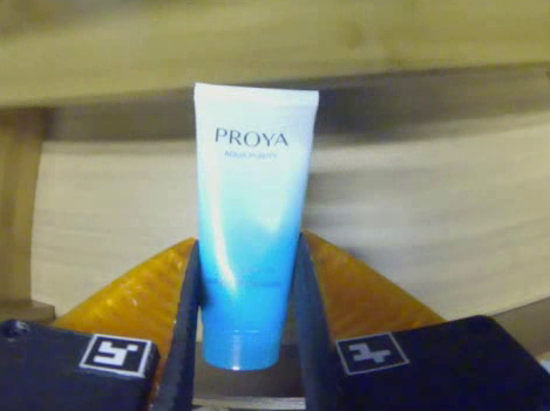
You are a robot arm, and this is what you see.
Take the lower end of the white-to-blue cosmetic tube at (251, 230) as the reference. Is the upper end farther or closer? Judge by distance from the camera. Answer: Closer
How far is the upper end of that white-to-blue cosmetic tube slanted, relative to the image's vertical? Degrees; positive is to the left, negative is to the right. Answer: -4
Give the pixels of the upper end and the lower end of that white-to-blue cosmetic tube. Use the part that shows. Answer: (261, 86) and (241, 370)
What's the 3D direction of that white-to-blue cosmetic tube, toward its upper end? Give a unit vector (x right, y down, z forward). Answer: [0.06, -0.99, -0.14]
